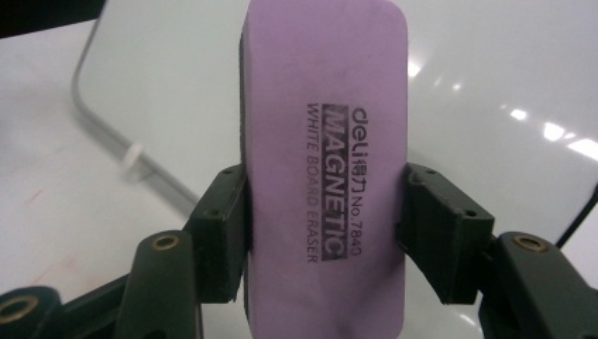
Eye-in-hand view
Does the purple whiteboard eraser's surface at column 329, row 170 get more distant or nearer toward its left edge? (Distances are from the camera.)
Nearer

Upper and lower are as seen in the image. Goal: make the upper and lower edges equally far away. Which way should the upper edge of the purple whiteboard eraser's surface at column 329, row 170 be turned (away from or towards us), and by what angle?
Turn it away from us by 4°

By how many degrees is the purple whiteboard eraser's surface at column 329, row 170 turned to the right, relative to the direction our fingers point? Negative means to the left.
10

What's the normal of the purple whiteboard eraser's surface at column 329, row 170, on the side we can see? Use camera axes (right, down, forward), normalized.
[0.17, 0.07, -0.98]

